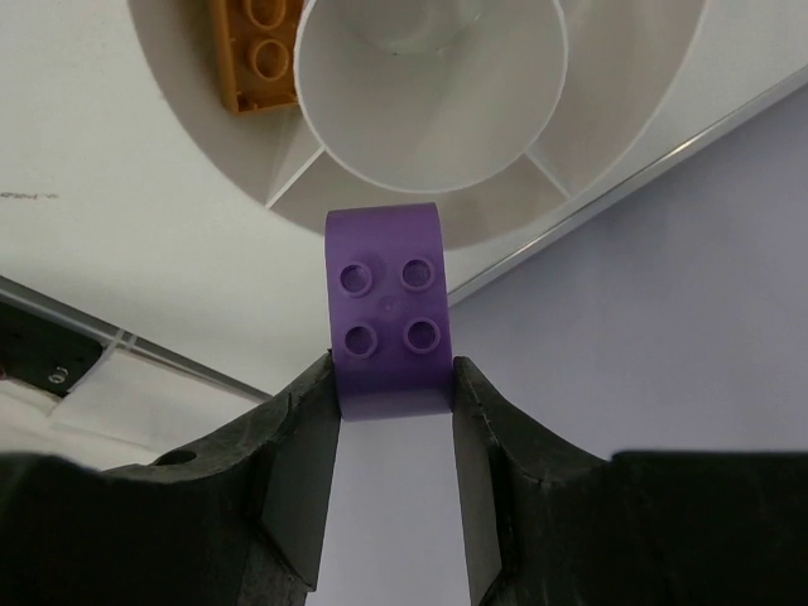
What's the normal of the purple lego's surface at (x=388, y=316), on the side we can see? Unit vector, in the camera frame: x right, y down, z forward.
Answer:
(0.04, -0.04, -1.00)
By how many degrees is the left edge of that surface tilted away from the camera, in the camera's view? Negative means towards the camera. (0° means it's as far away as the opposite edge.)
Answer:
0
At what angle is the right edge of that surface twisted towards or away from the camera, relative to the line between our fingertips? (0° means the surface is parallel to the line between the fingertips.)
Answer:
4 deg away
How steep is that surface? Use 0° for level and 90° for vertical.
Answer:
50 deg
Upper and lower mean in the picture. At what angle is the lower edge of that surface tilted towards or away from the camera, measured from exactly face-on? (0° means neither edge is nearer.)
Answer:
1 deg towards
